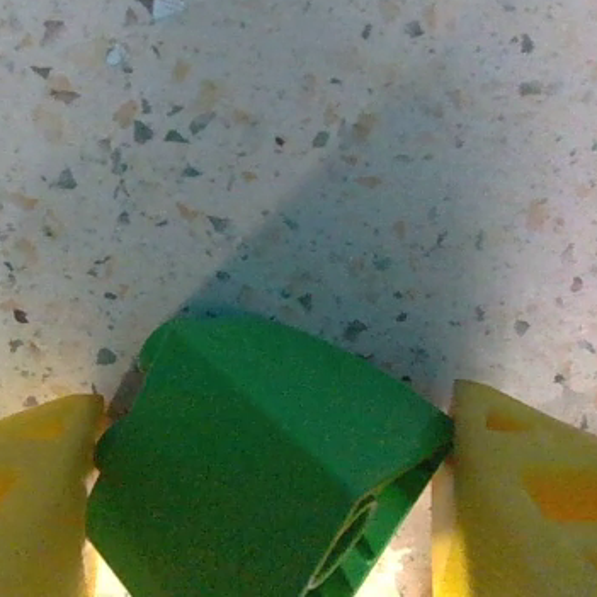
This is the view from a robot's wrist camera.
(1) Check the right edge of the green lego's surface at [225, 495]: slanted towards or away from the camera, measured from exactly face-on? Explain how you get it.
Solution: Normal (right, down, forward): (-0.39, 0.01, -0.92)
Result: towards the camera
